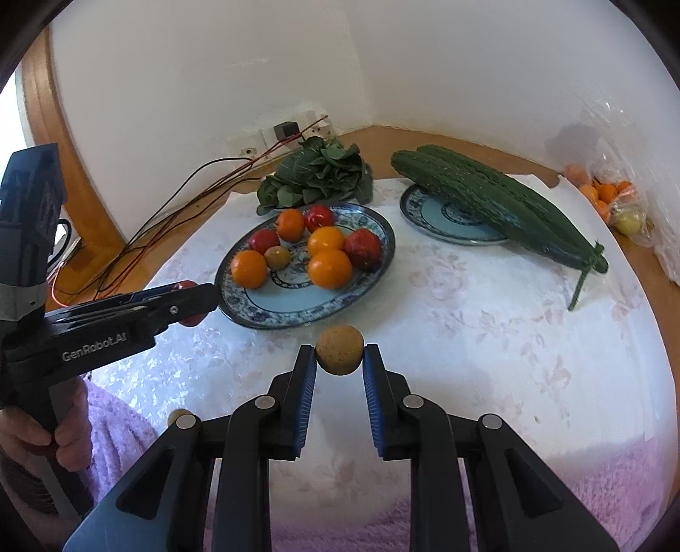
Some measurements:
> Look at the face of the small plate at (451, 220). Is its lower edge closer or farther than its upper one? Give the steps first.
Normal (right, down, forward): x=-0.19, y=-0.73, z=-0.66
Result: closer
